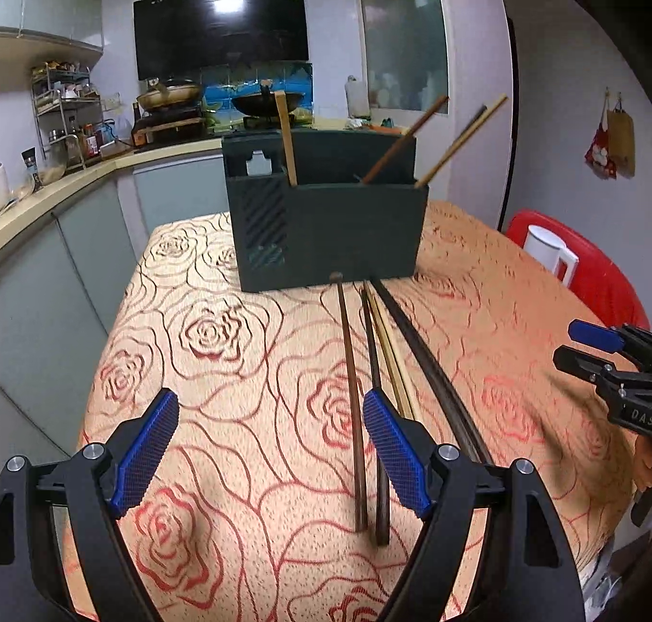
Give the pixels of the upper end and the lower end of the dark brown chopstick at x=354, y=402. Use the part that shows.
x=337, y=272 and x=361, y=532
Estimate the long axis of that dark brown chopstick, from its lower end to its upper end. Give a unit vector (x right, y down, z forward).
[-0.05, -0.62, 0.78]
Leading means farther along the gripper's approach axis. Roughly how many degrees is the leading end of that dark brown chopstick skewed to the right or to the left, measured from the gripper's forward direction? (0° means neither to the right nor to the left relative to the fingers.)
right by 7 degrees
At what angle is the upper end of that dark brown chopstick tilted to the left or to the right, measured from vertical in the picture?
left by 5 degrees
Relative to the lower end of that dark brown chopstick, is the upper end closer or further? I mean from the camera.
further
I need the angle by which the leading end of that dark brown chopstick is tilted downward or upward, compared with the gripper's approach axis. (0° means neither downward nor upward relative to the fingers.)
up by 25 degrees
